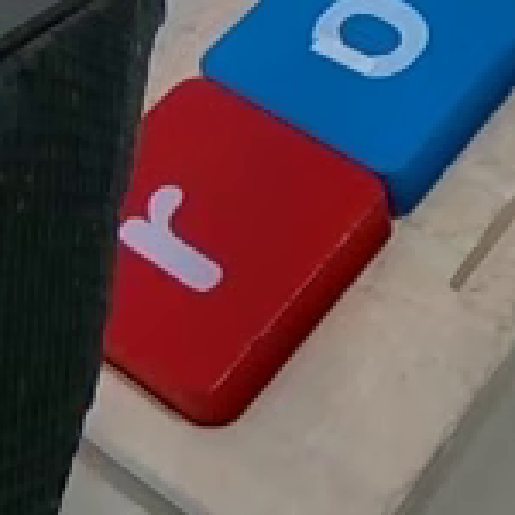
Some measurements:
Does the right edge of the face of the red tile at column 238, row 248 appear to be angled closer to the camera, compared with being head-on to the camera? yep
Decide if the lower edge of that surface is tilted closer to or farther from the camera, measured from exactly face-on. closer to the camera
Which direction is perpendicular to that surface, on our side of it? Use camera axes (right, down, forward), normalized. [-0.18, -0.52, -0.83]
